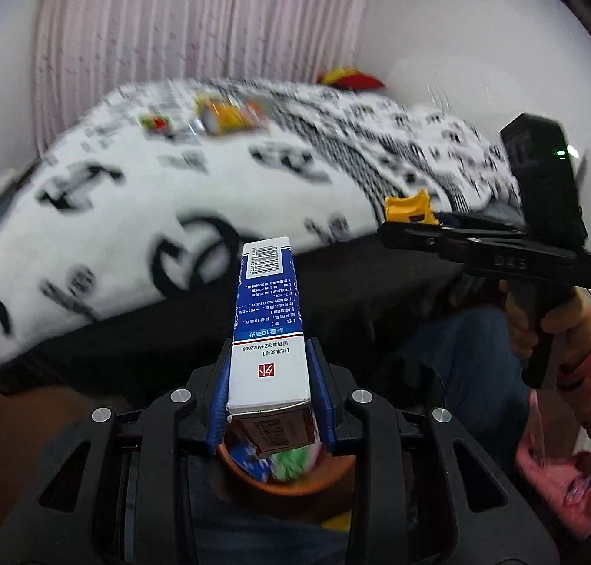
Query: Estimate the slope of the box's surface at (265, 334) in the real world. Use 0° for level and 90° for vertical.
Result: 19 deg
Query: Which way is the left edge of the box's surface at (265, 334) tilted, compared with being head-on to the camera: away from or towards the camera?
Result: Away from the camera
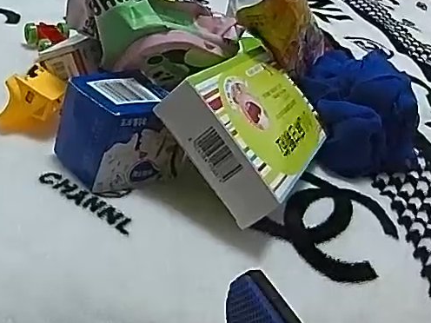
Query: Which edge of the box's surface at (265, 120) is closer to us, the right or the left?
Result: The left edge
